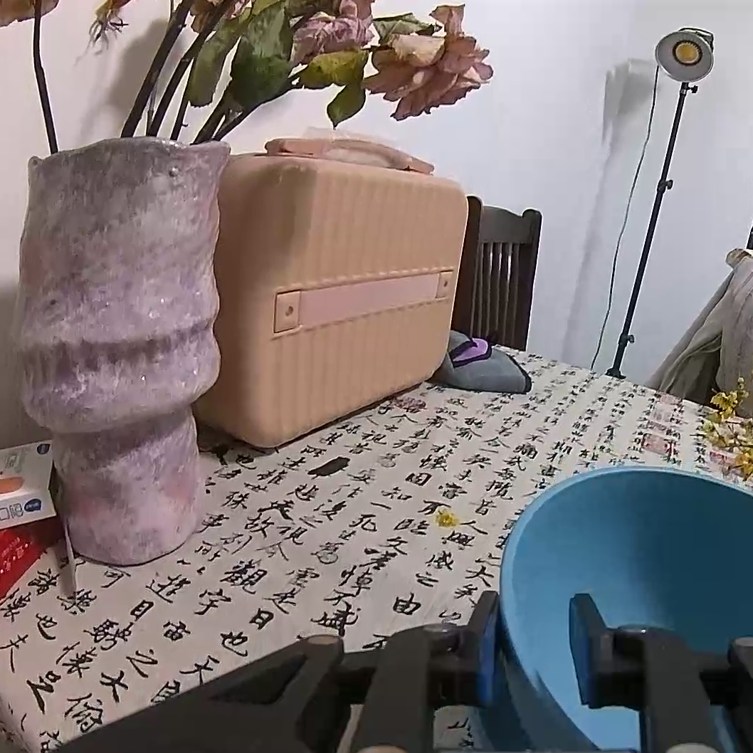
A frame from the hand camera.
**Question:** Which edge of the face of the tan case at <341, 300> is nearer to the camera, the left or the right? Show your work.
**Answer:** Normal (right, down, forward): x=0.79, y=0.26, z=-0.55
Result: the left edge

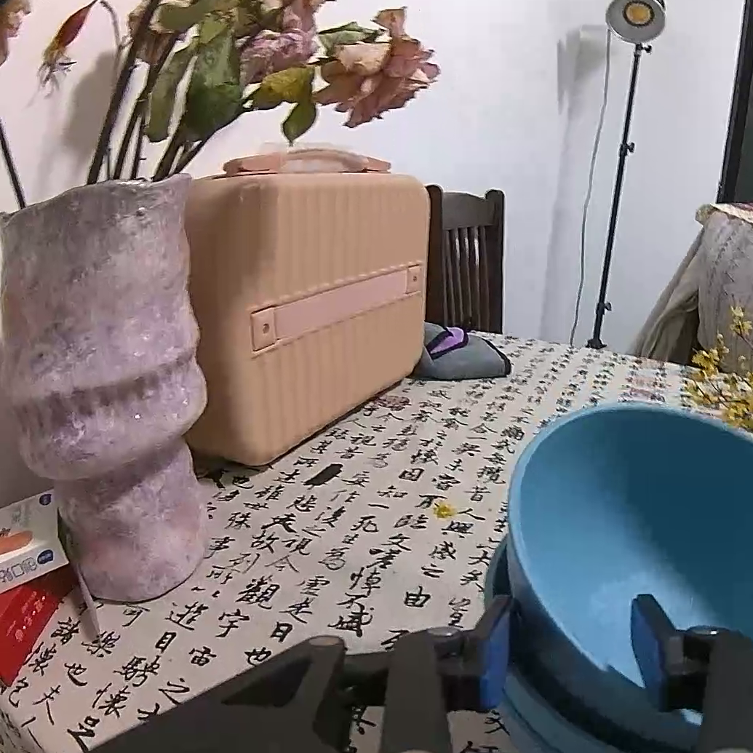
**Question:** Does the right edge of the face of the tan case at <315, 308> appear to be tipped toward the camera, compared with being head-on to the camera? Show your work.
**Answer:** Normal (right, down, forward): x=0.84, y=0.16, z=-0.52
Result: no

